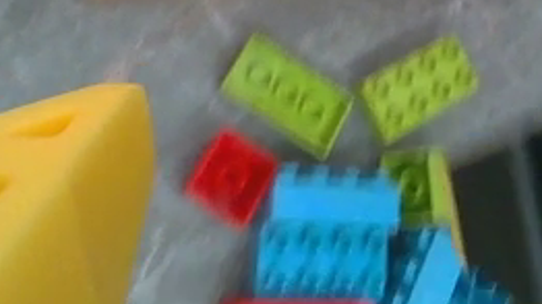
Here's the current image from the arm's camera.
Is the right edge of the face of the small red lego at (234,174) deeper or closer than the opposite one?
deeper

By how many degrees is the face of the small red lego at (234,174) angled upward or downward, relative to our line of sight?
downward by 4°

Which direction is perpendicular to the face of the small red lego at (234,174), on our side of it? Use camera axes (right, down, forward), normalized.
(0.24, 0.05, -0.97)

